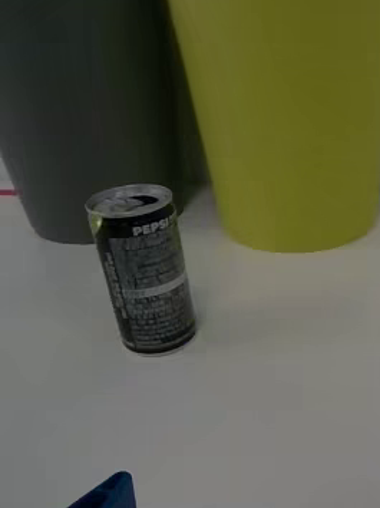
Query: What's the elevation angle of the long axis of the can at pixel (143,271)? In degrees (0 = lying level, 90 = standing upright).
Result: 88 degrees
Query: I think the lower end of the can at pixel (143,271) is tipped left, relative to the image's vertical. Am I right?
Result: No
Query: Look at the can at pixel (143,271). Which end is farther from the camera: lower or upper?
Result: The lower end
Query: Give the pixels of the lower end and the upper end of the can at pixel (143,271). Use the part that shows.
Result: (160,353) and (125,185)
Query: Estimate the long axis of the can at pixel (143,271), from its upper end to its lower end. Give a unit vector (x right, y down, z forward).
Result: x=0.13, y=0.91, z=0.38
